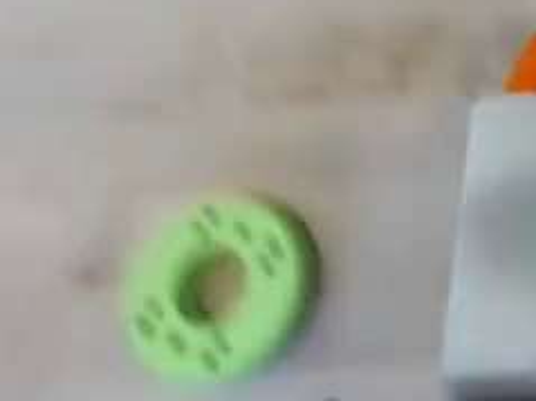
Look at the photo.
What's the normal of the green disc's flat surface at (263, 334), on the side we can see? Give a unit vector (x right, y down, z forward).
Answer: [-0.47, -0.09, -0.88]
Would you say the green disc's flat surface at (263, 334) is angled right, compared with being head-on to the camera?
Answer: No.
